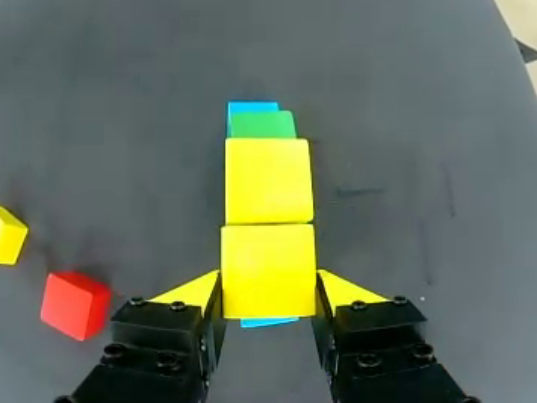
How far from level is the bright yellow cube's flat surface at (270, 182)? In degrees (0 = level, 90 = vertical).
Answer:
5 deg
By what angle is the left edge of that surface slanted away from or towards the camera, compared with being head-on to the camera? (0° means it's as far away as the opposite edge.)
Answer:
1 deg towards
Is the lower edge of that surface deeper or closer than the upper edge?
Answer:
Closer
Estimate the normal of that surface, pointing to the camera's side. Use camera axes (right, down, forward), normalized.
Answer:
[0.01, -0.19, -0.98]
